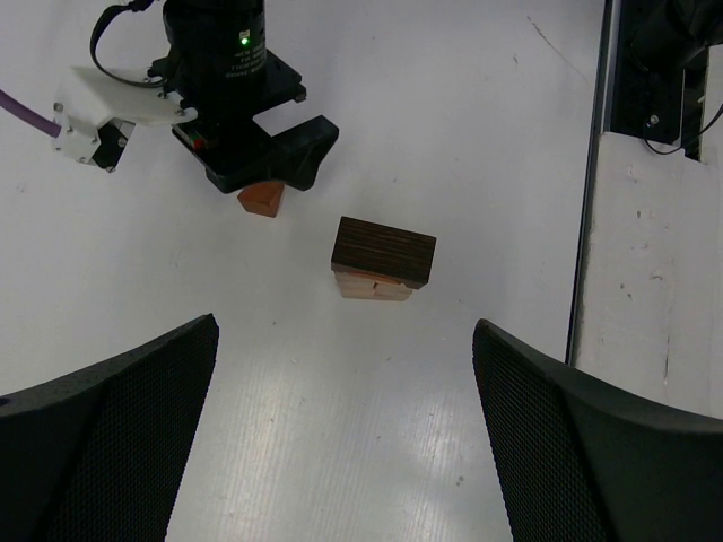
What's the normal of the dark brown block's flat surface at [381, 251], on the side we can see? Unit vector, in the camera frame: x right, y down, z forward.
x=0.07, y=-0.17, z=-0.98
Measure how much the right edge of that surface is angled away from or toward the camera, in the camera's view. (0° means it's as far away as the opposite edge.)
away from the camera by 7 deg
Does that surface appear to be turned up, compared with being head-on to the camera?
yes
